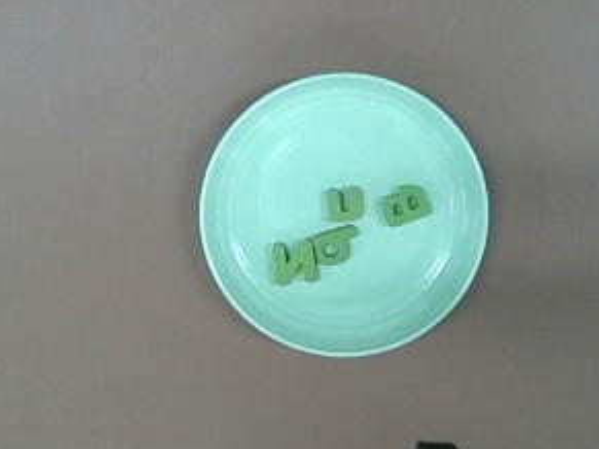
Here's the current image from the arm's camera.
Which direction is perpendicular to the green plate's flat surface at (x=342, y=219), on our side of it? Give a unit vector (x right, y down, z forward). (-0.01, 0.13, -0.99)
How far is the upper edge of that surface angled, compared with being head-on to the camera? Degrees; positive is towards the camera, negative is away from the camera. 7
